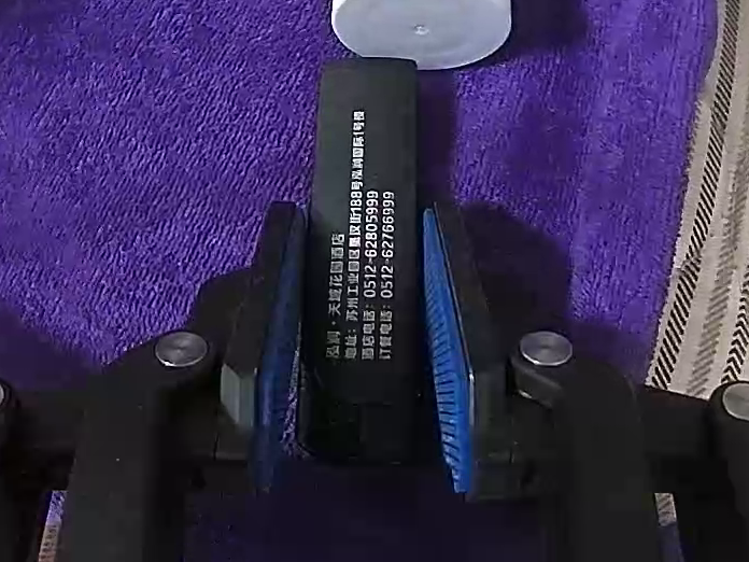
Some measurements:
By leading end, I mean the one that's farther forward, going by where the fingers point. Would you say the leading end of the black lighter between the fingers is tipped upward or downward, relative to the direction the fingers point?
Up

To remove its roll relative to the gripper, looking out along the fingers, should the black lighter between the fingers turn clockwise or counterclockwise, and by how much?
Turn it CCW by 1°

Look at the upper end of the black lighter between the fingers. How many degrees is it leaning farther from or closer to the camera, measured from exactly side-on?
Farther by 11°

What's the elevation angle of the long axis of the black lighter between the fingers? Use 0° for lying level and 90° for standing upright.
1°

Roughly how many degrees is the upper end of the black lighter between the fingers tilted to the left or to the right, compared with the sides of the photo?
Right by 1°

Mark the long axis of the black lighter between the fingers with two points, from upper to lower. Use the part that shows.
366,57 and 362,464

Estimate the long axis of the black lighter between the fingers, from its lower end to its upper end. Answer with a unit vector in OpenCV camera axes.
[0.00, -0.99, 0.14]

